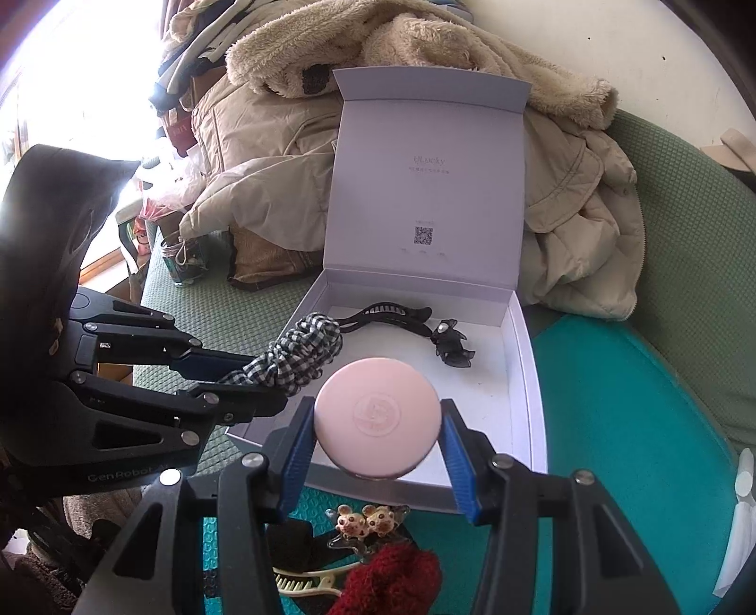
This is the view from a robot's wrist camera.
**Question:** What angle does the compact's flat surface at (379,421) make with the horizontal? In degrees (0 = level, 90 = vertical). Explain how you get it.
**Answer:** Normal (right, down, forward): [-0.06, -0.62, -0.78]
Up: [-0.01, -0.76, -0.65]
Result: 12 degrees

